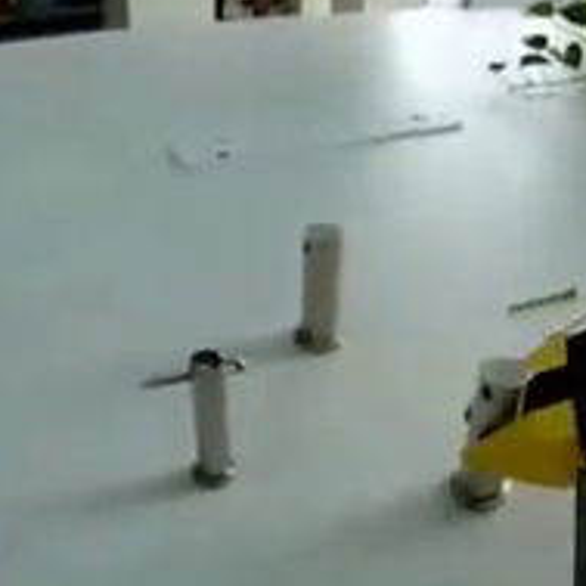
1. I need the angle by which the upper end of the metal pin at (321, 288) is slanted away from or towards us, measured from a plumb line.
Away by 2°.
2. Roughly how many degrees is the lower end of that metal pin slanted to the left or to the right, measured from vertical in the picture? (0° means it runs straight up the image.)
Left by 3°.
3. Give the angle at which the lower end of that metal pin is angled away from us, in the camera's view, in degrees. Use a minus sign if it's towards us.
32
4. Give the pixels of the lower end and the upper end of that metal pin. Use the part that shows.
(317, 352) and (325, 224)
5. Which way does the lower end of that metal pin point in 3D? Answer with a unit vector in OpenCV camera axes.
(-0.03, 0.85, 0.53)
